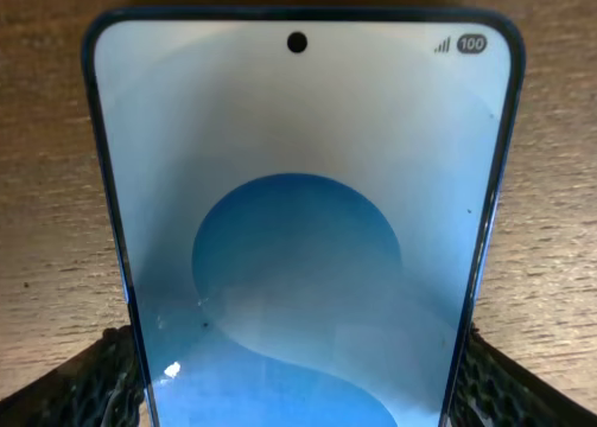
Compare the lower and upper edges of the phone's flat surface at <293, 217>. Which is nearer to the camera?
upper
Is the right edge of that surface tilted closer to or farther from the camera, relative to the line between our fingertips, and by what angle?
1° closer
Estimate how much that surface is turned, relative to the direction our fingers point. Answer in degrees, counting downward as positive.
-6
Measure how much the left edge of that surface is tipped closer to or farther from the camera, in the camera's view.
3° farther
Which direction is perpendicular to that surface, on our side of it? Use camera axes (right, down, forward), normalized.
x=-0.04, y=0.35, z=-0.94
